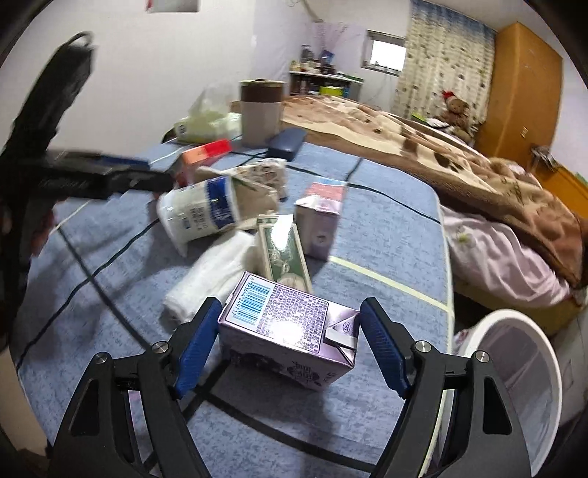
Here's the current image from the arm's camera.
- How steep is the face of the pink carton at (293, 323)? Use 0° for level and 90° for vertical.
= 14 degrees
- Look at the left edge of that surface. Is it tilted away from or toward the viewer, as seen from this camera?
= Toward
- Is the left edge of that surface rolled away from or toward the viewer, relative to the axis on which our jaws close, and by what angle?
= Toward by 14 degrees
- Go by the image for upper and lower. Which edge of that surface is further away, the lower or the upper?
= Upper
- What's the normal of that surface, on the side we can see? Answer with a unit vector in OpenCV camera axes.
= [0.26, -0.58, -0.77]
